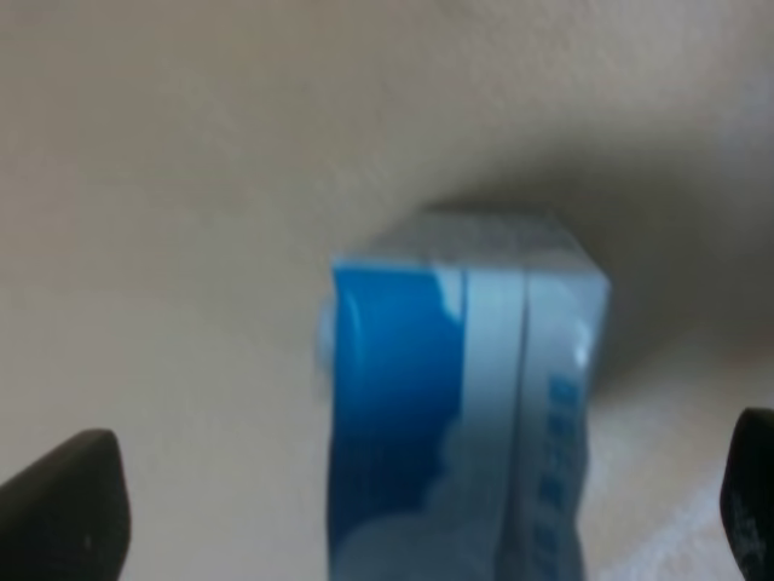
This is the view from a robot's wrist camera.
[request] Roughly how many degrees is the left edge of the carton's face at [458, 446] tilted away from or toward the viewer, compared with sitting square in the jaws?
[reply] 5 degrees away
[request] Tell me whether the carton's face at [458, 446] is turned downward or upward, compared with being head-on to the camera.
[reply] Down
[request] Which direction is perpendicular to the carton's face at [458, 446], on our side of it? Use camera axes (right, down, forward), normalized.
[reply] x=-0.09, y=0.25, z=-0.96
